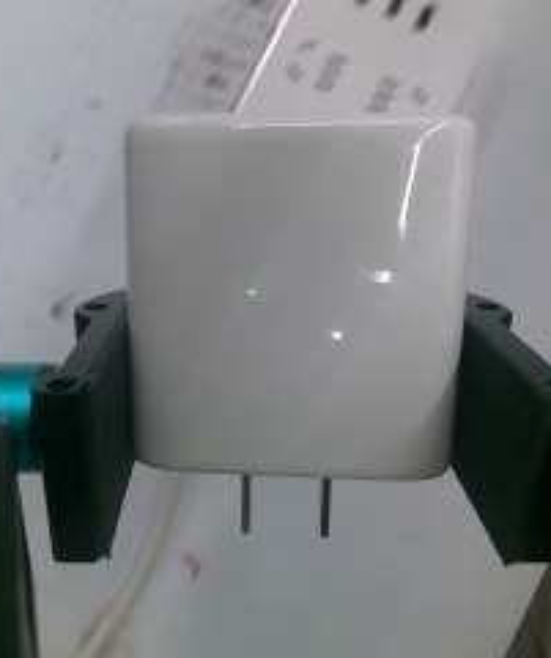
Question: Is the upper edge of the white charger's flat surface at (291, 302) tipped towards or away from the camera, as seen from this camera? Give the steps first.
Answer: Normal (right, down, forward): x=-0.02, y=0.19, z=-0.98
Result: towards

